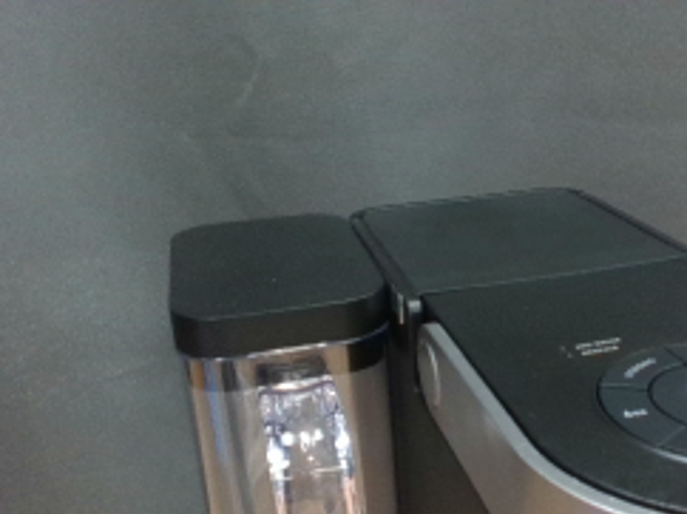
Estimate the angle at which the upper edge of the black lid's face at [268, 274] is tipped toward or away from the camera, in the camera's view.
Away by 71°

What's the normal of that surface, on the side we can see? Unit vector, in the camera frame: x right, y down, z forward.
[-0.09, -0.94, -0.32]

